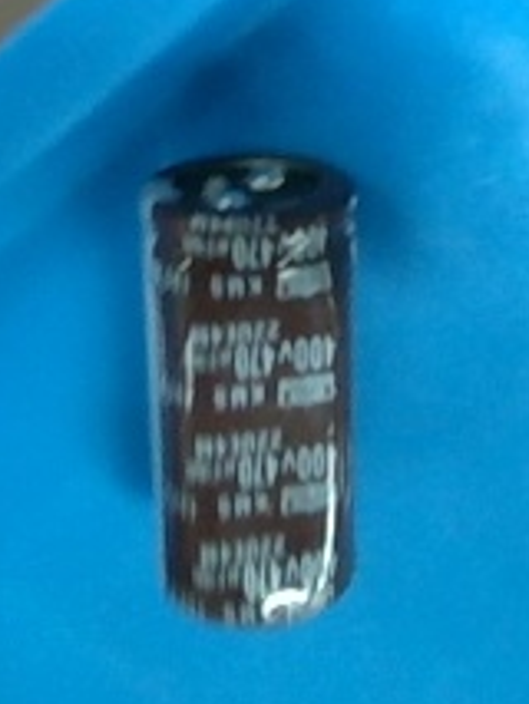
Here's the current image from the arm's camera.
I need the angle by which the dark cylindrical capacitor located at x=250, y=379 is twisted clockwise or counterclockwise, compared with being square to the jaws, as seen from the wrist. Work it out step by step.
Ends: lower x=258, y=627; upper x=244, y=153
Axis, upper to lower (right, down, forward): (0.03, 0.90, 0.43)
Fingers: (0.07, -0.35, 0.93)
Result: 0 degrees
